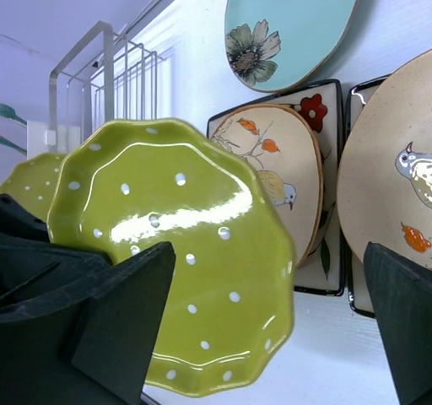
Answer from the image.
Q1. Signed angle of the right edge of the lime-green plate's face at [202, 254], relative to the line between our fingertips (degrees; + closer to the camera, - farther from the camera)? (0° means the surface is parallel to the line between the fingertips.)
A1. 19

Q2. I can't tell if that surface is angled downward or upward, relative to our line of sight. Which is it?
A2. Down

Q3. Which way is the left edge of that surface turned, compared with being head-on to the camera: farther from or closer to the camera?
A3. Farther

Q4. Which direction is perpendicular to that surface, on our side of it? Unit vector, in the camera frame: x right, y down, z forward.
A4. (-0.48, 0.18, -0.86)

